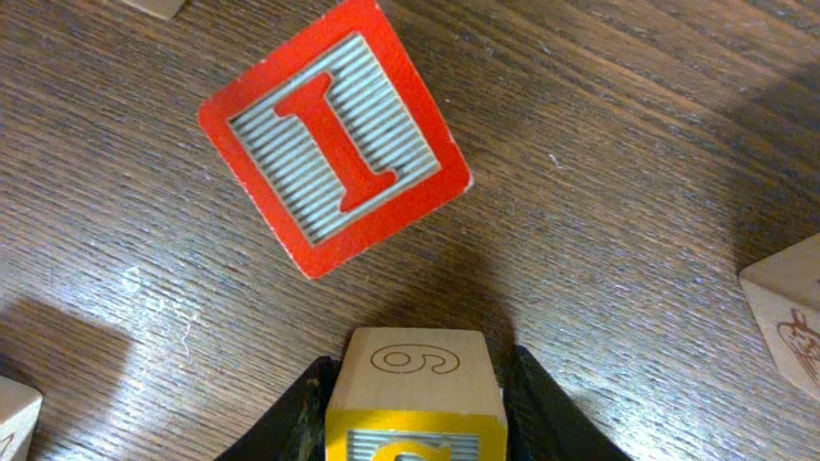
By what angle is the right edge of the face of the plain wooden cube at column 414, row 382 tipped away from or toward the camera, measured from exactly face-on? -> 2° away from the camera
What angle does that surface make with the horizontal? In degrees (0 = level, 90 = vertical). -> 85°
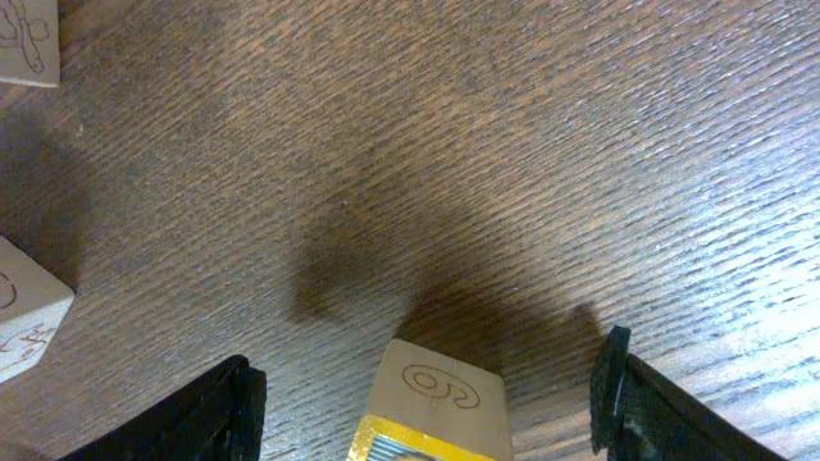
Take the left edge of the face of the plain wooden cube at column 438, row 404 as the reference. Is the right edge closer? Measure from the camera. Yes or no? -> no
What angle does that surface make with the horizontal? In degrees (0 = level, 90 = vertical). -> 89°
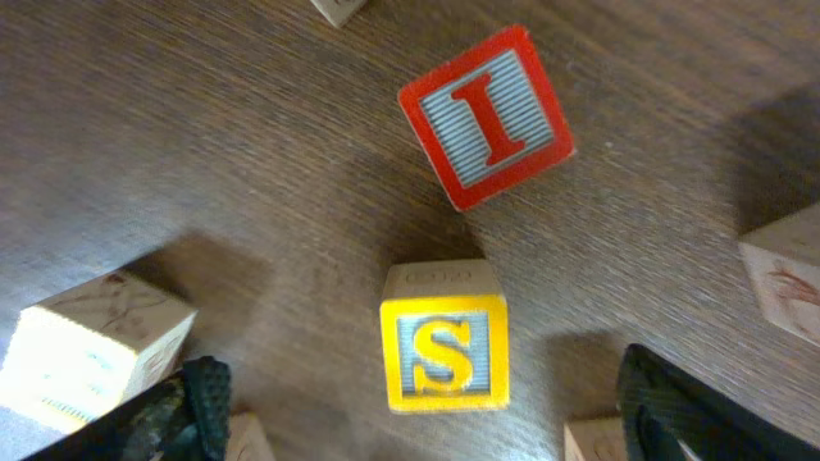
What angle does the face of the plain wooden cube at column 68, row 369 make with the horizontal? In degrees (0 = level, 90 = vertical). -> 1°
